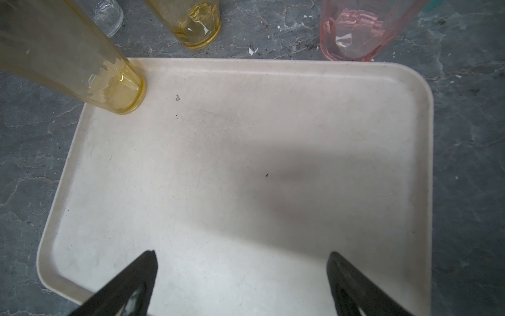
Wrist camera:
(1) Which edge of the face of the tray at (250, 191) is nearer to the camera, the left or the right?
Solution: the right edge
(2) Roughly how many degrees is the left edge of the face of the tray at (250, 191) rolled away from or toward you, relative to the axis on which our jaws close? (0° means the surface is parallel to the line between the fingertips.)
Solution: away from me by 13 deg
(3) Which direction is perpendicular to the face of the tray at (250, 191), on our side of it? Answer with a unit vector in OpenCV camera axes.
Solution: x=-0.16, y=-0.19, z=-0.97
